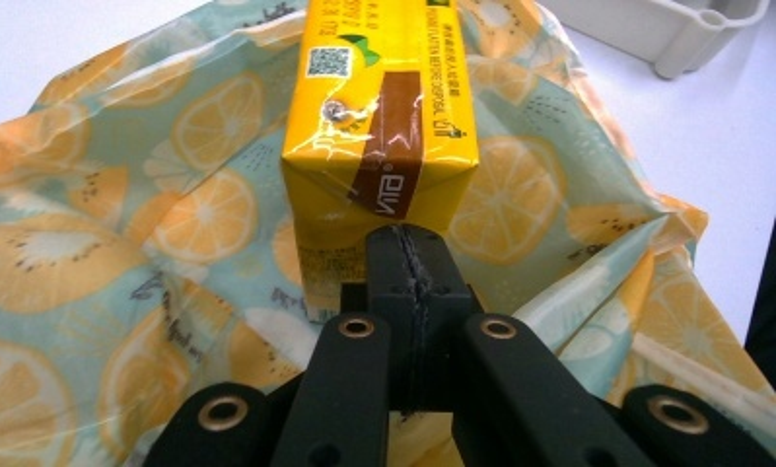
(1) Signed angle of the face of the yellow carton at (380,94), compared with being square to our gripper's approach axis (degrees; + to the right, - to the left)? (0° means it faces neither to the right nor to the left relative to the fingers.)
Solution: 3
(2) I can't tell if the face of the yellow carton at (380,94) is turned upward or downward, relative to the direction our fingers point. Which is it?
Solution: up
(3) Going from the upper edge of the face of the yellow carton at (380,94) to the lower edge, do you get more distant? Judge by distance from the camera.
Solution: no
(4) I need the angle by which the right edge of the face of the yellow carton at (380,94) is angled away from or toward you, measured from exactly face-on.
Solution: away by 6 degrees
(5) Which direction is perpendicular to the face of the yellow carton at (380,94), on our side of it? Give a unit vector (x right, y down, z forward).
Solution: (0.10, -0.40, -0.91)
